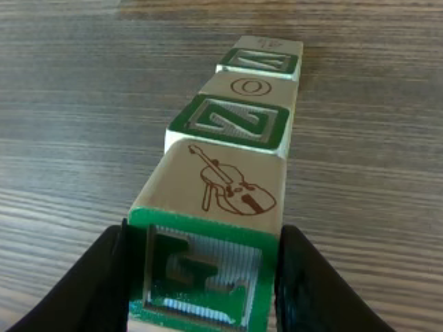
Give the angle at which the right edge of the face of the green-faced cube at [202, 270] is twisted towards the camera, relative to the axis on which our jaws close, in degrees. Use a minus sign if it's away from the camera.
12
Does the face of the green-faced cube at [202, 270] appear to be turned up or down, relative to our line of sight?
down
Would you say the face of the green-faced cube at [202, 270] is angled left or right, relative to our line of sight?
left
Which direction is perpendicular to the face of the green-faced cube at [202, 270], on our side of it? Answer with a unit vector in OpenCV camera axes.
x=-0.19, y=0.34, z=-0.92
